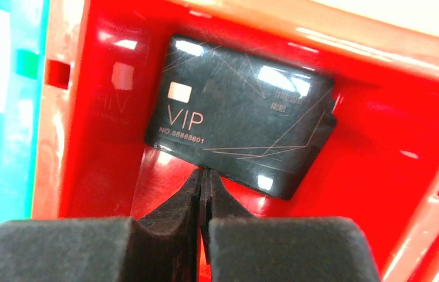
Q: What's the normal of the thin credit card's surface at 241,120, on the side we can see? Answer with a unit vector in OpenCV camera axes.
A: (-0.06, 0.27, -0.96)
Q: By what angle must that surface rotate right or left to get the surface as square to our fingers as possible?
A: Turn it 6° right.
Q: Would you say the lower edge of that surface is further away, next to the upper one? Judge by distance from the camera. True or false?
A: True.
